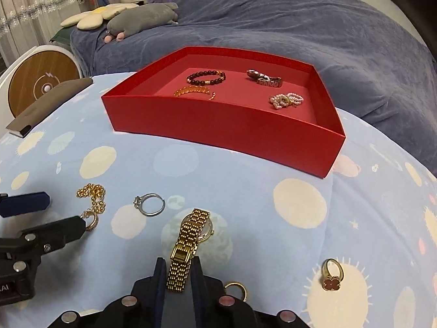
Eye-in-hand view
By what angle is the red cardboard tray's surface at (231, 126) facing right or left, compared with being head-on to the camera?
17 deg left

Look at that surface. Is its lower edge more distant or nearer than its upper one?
More distant

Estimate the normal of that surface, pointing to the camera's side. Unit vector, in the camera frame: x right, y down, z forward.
x=-0.30, y=0.67, z=-0.67

